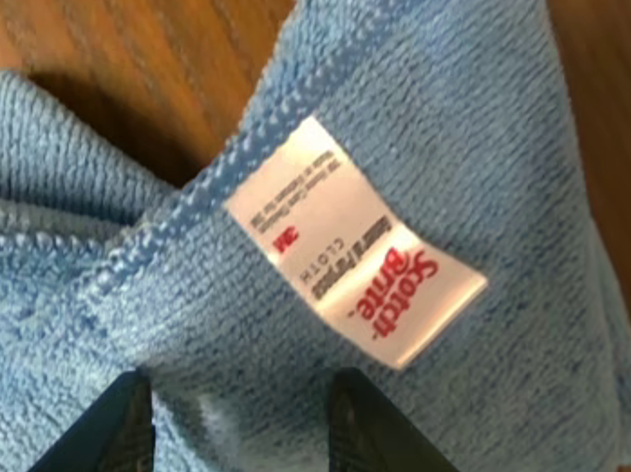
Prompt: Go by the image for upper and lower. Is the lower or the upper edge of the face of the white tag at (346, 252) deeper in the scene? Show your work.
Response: Normal (right, down, forward): (0.39, 0.13, -0.91)
Result: lower

